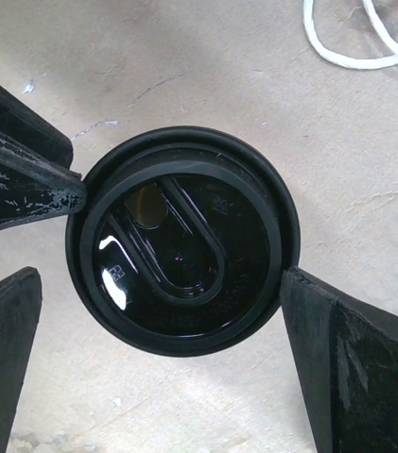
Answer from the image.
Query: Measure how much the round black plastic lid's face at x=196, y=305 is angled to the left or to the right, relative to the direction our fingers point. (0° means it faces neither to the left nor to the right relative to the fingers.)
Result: 4 degrees to the left
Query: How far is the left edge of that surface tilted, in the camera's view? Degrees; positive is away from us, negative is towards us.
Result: -1
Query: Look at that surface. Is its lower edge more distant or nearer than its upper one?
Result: More distant
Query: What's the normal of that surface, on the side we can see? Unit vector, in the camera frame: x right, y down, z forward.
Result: [0.03, 0.22, -0.98]
